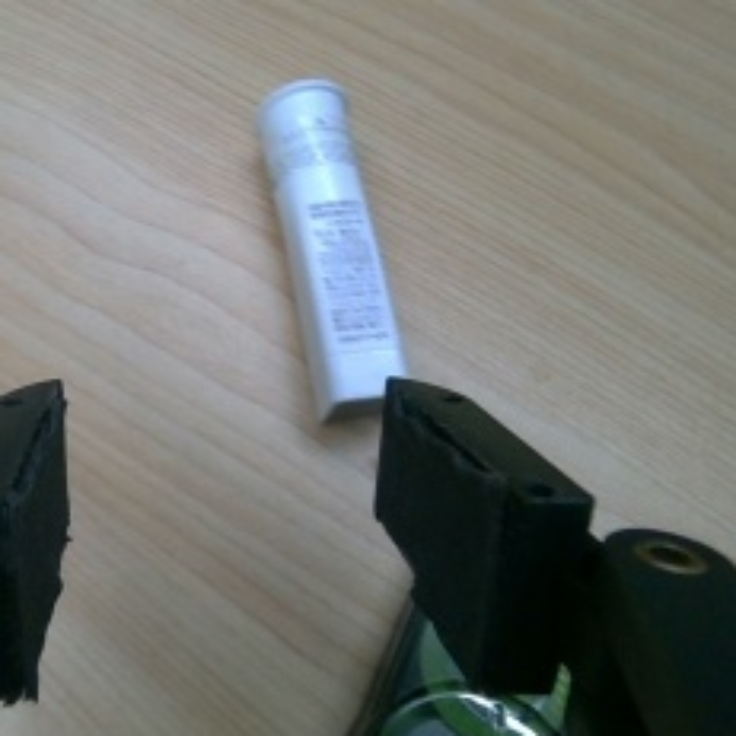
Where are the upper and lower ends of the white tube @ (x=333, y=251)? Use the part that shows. (x=299, y=81) and (x=364, y=411)
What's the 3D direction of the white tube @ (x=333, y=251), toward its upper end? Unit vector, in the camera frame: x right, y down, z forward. [-0.19, -0.94, 0.27]
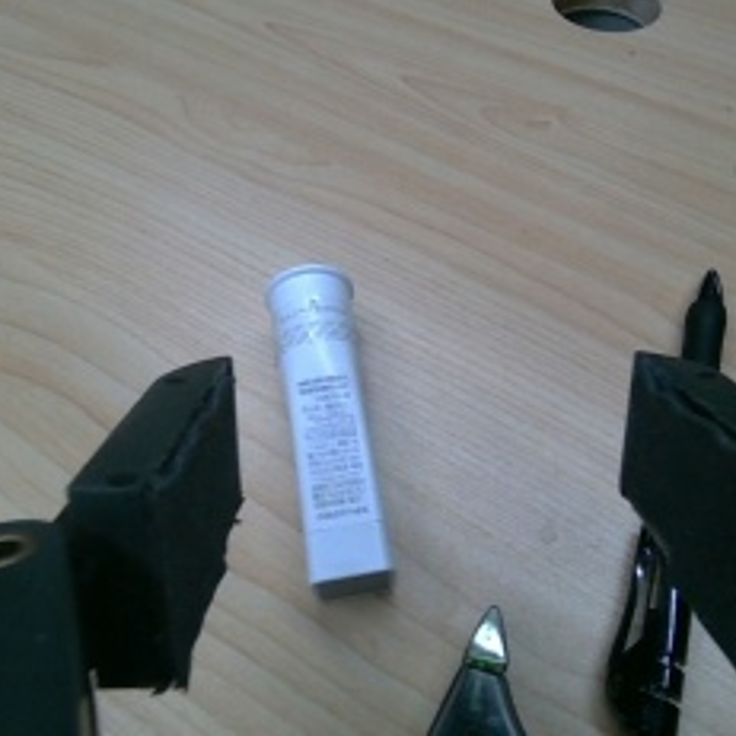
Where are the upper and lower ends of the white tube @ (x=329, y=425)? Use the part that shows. (x=310, y=264) and (x=349, y=593)
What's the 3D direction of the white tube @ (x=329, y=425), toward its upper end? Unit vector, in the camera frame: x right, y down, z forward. [-0.13, -0.85, 0.50]
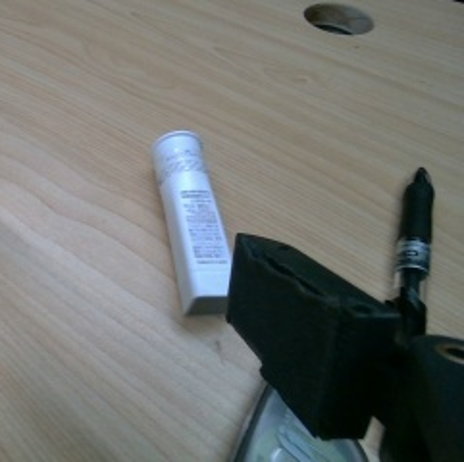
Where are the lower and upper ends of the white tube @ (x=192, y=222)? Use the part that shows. (x=211, y=314) and (x=173, y=131)
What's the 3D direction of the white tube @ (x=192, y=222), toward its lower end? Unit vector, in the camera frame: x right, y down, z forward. [0.21, 0.84, -0.51]
